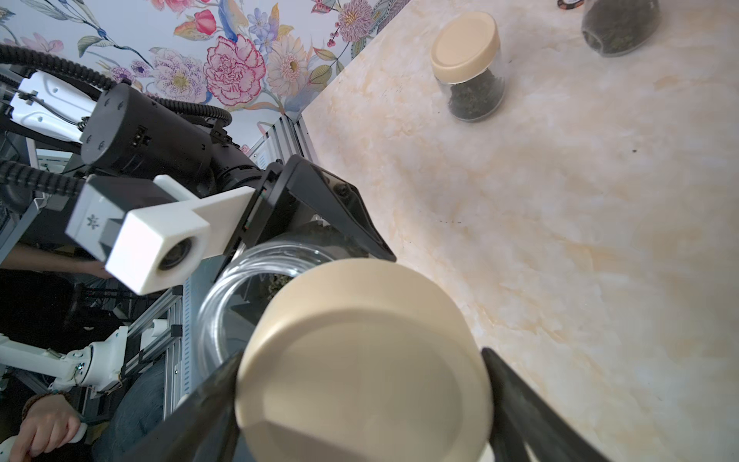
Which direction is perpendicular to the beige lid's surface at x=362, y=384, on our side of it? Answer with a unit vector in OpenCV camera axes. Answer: (0.02, 0.24, -0.97)
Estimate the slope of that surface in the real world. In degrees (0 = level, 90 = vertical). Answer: 45°.
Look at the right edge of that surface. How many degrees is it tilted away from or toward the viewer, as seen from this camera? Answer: 0°.
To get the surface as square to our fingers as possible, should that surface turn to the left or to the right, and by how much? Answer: 0°.
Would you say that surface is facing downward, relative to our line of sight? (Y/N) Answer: Y
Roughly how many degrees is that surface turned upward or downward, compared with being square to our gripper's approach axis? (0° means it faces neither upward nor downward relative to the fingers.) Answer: 15° up.
